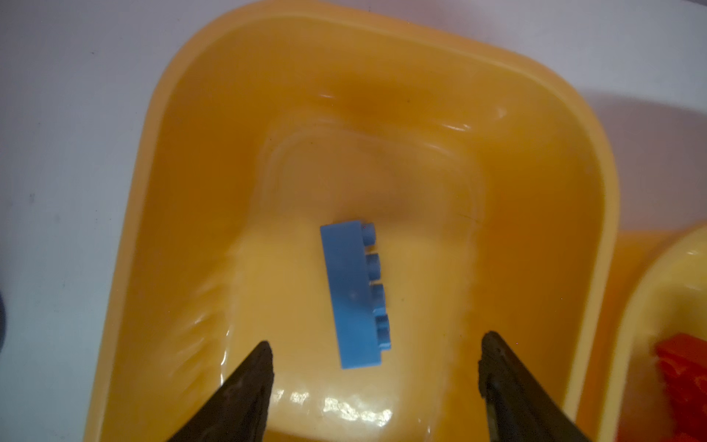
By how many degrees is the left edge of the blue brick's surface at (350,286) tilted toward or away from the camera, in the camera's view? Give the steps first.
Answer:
Normal (right, down, forward): x=-0.06, y=0.03, z=-1.00
Result: away by 4 deg
